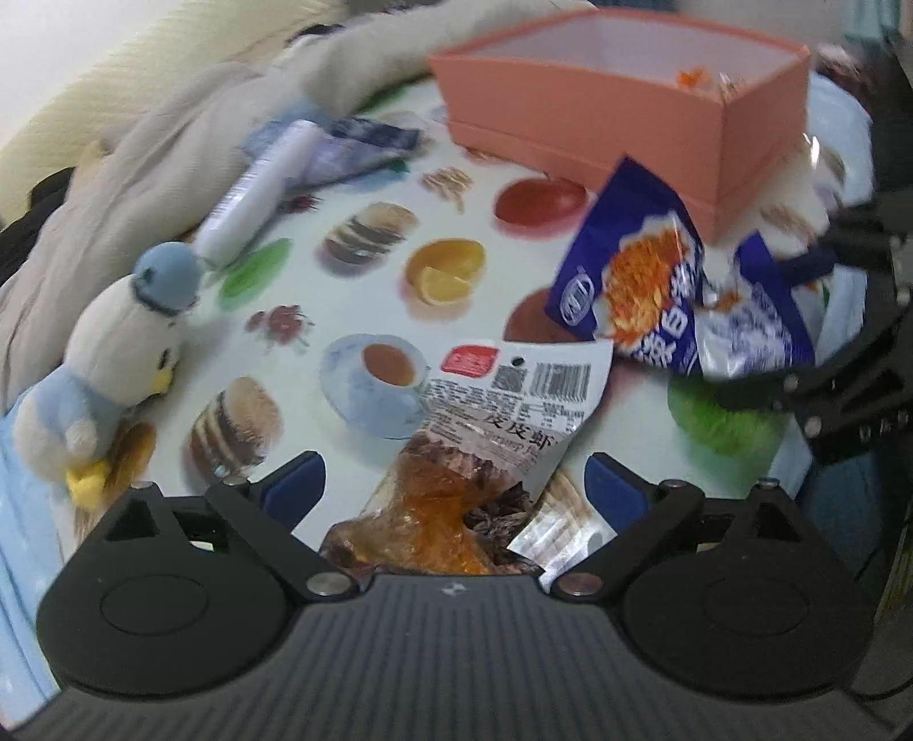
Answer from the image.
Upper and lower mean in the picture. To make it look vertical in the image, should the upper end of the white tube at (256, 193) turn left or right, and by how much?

Turn it 38° left

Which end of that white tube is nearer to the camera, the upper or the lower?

Lower

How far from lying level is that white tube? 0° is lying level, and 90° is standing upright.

11°

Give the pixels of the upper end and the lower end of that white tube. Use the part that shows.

(316, 124) and (203, 267)

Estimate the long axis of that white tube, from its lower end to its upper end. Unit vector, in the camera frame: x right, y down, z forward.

(0.43, -0.87, 0.25)

